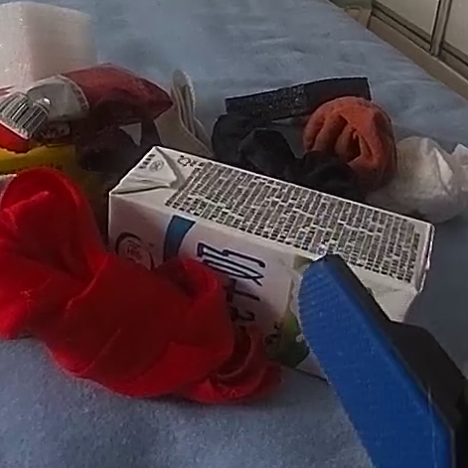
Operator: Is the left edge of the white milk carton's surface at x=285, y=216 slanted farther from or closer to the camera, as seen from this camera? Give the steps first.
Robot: Normal (right, down, forward): (0.12, -0.78, -0.61)
Result: closer
